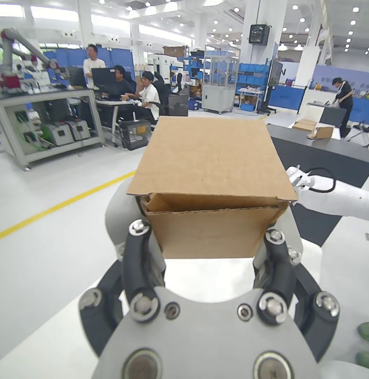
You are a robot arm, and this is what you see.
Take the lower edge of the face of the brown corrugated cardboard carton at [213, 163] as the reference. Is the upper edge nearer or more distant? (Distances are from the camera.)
more distant

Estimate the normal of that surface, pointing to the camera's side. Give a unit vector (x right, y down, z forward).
[-0.04, -0.66, -0.75]

